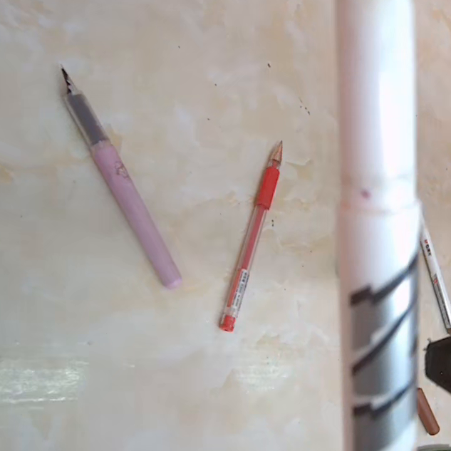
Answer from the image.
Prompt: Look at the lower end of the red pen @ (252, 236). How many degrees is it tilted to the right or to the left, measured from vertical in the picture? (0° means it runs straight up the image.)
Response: 16° to the left.

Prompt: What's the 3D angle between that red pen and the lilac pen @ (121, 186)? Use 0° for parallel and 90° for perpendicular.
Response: 50°.

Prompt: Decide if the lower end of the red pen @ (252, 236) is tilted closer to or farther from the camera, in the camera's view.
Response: Closer to the camera.

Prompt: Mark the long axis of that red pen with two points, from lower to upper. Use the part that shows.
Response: (225, 330) and (280, 142)

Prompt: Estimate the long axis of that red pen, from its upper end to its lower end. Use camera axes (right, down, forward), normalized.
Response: x=-0.29, y=0.87, z=-0.40

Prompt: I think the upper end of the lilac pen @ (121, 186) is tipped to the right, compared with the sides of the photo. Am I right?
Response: Nope.

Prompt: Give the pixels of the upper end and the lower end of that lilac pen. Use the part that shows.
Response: (58, 70) and (176, 287)

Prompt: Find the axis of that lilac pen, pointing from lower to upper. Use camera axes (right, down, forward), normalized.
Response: x=-0.46, y=-0.89, z=0.01

